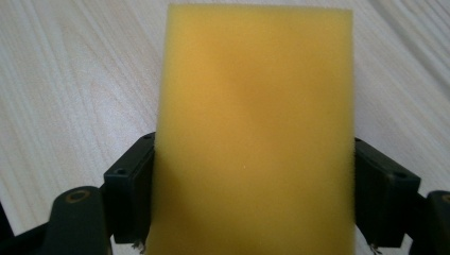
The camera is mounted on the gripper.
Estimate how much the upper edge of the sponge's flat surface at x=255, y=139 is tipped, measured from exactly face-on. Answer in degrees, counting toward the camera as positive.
0
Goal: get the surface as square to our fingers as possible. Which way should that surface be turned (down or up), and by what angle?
turn it 21° down
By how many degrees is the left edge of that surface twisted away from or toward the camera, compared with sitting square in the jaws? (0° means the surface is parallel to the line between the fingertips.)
2° away
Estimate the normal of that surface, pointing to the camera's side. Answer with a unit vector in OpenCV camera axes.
[-0.02, -0.05, -1.00]
